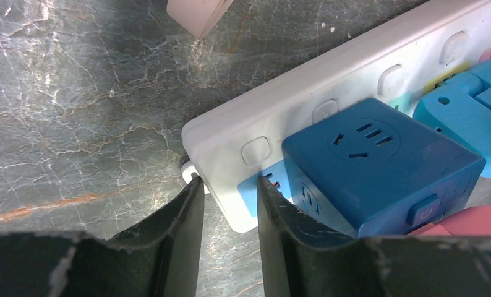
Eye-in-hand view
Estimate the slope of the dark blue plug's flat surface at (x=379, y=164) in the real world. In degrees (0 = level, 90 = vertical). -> 89°
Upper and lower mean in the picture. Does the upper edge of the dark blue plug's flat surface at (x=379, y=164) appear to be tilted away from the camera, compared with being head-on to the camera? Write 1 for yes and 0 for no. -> 1
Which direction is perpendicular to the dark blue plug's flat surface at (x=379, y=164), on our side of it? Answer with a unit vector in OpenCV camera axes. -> [-0.25, -0.70, -0.67]
